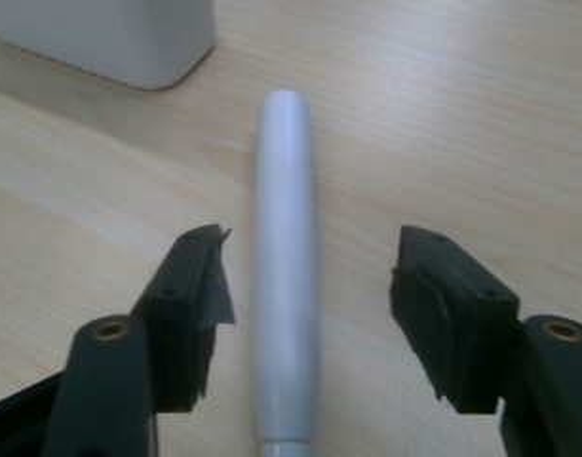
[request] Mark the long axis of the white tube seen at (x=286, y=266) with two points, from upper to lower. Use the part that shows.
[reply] (x=286, y=90) and (x=284, y=456)
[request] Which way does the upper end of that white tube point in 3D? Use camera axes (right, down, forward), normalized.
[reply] x=0.00, y=-0.86, z=0.50
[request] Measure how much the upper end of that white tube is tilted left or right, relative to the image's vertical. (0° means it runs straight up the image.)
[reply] 0°.
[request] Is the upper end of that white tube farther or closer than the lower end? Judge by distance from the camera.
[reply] Farther.
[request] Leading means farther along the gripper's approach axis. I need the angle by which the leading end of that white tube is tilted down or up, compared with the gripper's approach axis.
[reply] Up by 42°.
